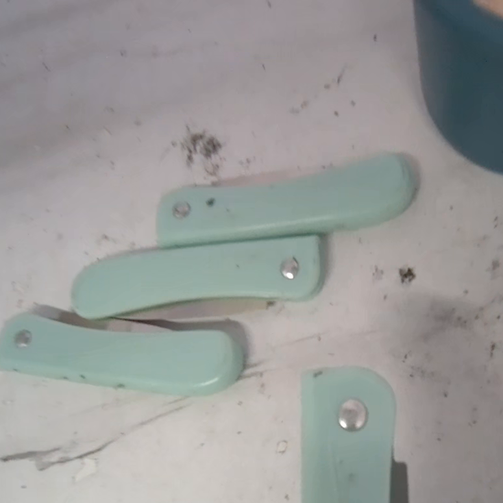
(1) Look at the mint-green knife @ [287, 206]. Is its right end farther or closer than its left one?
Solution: closer
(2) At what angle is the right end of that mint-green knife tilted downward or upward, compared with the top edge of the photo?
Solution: 8 degrees up
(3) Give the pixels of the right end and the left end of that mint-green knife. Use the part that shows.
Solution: [415, 188] and [153, 225]
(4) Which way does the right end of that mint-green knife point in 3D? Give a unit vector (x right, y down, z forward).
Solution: x=0.94, y=-0.14, z=-0.30
